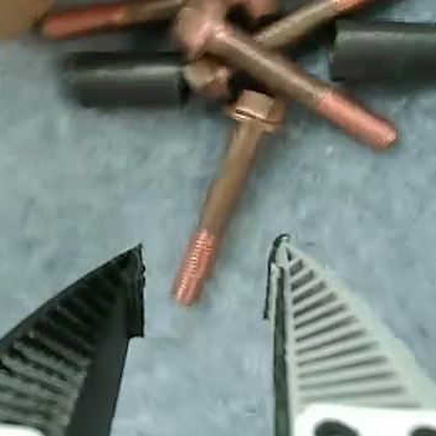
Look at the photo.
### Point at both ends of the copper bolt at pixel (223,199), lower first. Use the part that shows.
(181,303) and (265,95)

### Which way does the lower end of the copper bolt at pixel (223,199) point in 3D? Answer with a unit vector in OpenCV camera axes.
(-0.35, 0.88, 0.33)

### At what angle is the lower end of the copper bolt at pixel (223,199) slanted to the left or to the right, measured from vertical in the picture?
22° left.

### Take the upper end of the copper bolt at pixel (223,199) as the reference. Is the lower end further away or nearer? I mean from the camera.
Further away.

